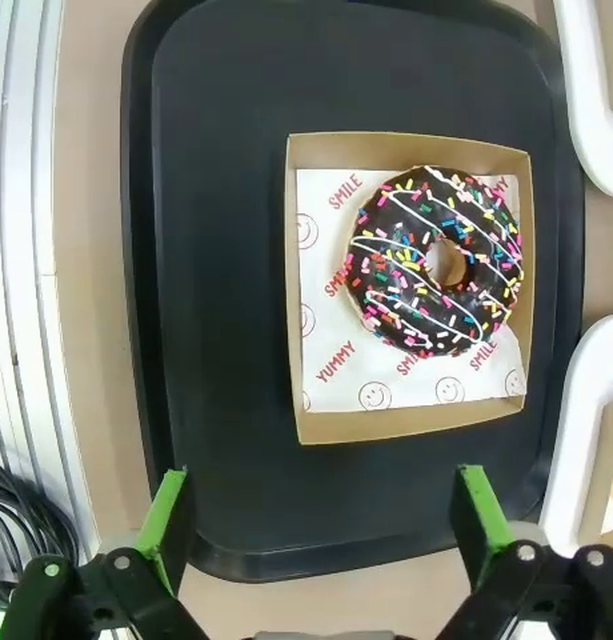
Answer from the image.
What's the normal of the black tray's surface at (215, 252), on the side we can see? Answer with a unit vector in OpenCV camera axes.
x=0.20, y=0.16, z=-0.97

